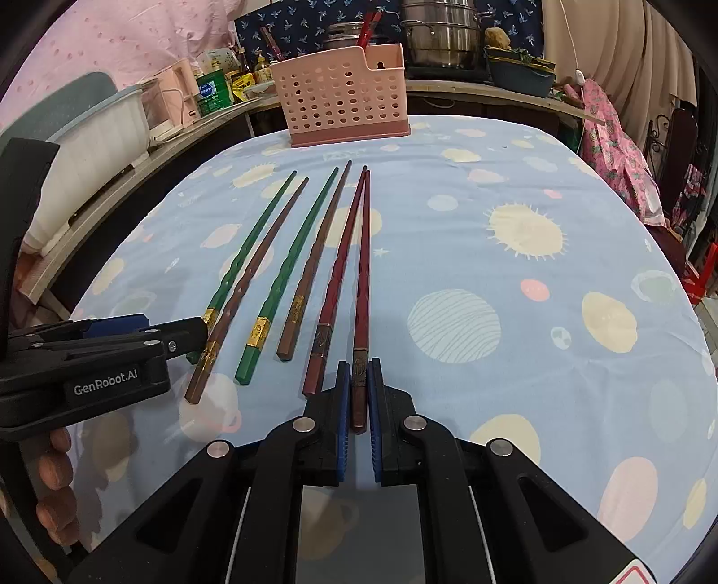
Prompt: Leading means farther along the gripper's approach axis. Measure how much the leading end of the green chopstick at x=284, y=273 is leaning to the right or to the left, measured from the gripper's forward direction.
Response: right by 10°

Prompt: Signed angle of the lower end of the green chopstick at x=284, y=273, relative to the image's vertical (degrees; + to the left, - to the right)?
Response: 24

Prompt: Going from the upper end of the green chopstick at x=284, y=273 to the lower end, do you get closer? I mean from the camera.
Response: yes

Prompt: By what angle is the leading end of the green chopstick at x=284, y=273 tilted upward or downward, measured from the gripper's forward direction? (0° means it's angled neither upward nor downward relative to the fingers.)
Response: up by 36°

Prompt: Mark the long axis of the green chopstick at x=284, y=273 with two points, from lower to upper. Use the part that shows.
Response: x=240, y=384 and x=337, y=167

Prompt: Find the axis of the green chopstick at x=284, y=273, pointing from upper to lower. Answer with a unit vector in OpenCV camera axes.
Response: (-0.15, 0.75, -0.65)

